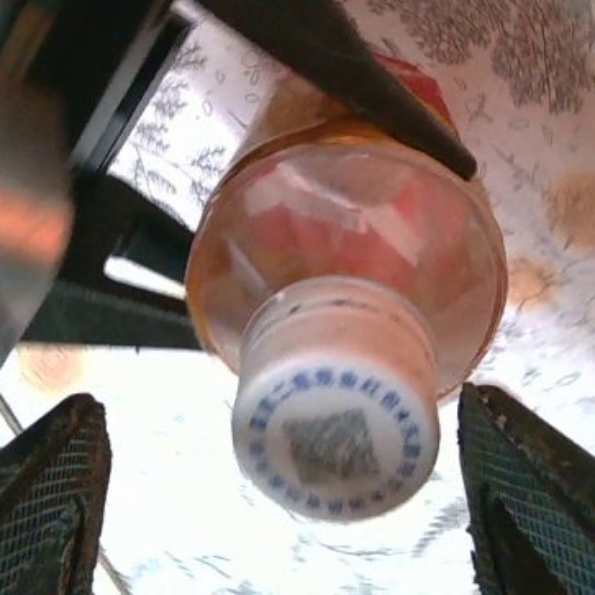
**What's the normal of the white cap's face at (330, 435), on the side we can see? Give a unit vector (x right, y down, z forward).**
[-0.03, 0.48, -0.88]

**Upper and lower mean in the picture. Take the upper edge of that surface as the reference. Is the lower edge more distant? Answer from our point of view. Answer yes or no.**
yes

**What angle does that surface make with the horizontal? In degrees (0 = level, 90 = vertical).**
25°

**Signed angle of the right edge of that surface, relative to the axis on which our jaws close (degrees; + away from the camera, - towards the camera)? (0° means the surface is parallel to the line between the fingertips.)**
-4

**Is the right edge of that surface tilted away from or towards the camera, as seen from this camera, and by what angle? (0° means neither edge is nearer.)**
0°

